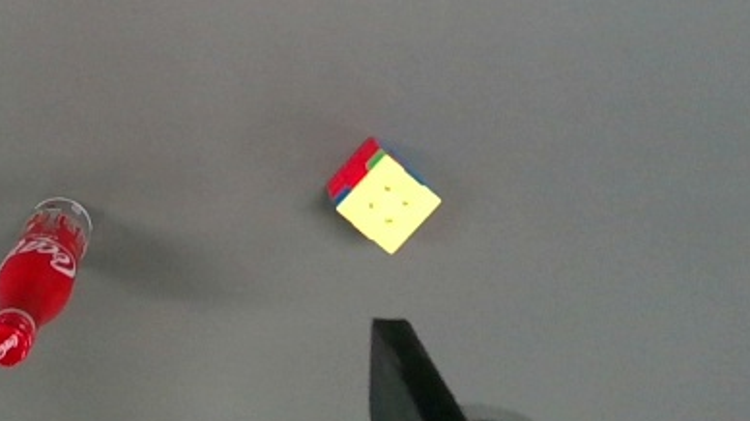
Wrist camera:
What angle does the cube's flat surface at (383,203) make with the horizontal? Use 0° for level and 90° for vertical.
1 deg

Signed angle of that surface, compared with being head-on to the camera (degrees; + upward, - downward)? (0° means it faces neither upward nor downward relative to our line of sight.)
-19

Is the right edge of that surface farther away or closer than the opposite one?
farther away

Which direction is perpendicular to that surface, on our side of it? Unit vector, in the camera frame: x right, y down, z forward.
x=0.20, y=0.33, z=-0.92

